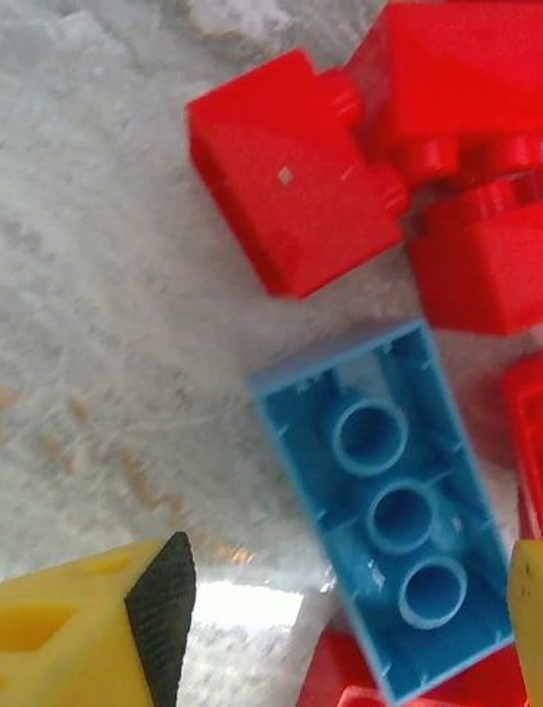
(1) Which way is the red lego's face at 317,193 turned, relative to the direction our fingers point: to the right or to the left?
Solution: Right
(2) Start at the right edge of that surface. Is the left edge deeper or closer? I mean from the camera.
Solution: Closer
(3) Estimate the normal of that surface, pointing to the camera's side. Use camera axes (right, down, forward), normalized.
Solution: [0.11, 0.09, -0.99]
